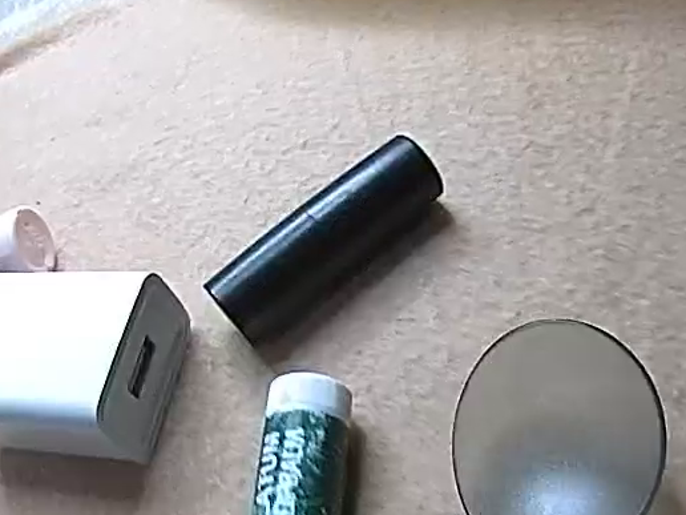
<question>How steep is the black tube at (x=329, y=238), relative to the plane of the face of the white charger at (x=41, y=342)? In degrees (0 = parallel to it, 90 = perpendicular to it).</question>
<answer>3 deg</answer>
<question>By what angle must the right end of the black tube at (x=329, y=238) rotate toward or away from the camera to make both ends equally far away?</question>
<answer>Turn it 11 deg toward the camera</answer>
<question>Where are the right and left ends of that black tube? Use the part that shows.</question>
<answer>(x=426, y=154) and (x=235, y=326)</answer>
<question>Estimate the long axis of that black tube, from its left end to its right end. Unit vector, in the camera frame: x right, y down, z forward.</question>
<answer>(0.73, -0.67, 0.18)</answer>
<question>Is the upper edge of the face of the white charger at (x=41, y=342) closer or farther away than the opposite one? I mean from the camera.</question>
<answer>Farther away</answer>
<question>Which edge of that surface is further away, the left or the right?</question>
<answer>Left</answer>
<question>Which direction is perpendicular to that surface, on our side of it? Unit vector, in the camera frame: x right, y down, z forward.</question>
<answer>(-0.26, -0.58, -0.77)</answer>
